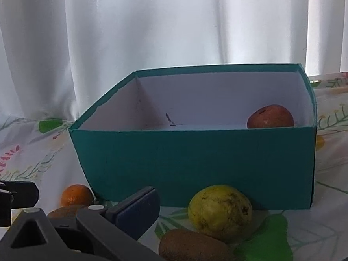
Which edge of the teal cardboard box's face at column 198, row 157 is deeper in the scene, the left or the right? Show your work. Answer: Normal (right, down, forward): (-0.29, 0.52, -0.81)
Result: Left
